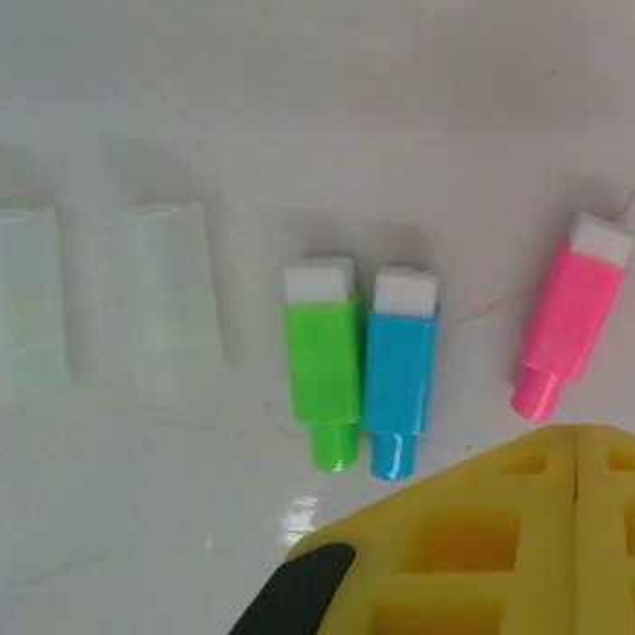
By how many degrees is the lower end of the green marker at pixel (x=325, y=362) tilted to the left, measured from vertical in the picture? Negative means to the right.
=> -5
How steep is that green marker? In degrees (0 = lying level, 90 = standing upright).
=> 2°
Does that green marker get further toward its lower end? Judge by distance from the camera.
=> yes
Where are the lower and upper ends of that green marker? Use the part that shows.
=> (x=335, y=471) and (x=316, y=257)
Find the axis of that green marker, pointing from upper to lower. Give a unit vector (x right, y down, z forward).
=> x=0.10, y=0.93, z=0.36
